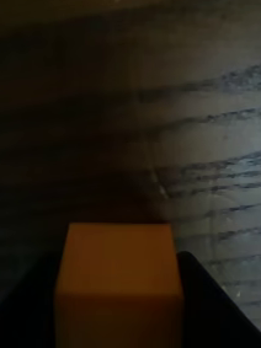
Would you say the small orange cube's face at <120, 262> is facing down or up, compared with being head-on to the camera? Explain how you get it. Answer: Normal (right, down, forward): x=0.03, y=-0.88, z=-0.47
Result: Up.
